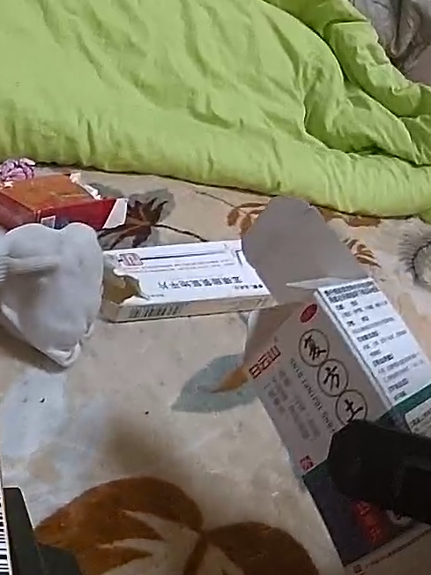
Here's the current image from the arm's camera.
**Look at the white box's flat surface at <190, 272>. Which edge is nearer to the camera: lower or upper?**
The lower edge

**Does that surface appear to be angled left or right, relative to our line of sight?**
Right

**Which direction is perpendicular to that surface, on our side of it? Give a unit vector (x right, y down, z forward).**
[0.30, -0.77, -0.56]

